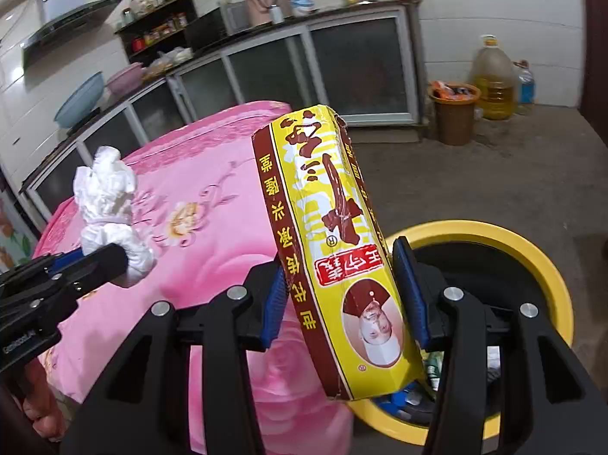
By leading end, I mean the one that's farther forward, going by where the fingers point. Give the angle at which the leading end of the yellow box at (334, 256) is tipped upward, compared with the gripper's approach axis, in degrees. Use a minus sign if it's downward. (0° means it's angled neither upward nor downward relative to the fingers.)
52
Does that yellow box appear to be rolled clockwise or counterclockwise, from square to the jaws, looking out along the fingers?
Counterclockwise.
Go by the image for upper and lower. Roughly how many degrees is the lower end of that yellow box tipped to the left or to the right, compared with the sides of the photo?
To the right by 16 degrees.
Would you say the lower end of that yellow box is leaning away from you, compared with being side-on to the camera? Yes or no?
No.
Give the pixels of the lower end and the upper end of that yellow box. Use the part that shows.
(377, 397) and (297, 110)
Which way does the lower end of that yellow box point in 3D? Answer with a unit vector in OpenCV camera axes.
x=0.22, y=0.95, z=-0.23
